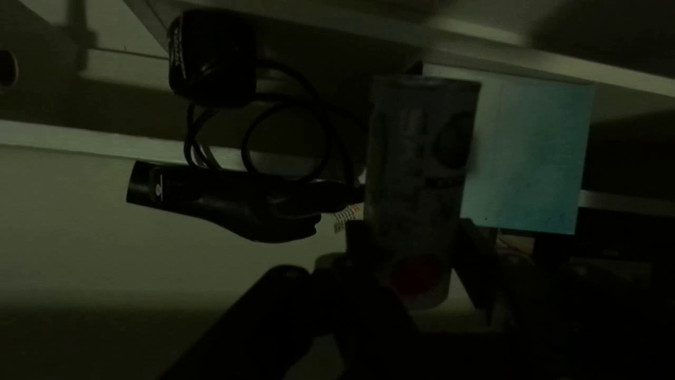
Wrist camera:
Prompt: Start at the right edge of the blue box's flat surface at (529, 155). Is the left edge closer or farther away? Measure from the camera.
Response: Closer.

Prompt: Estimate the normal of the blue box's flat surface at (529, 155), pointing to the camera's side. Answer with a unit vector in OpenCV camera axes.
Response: x=0.11, y=0.08, z=-0.99

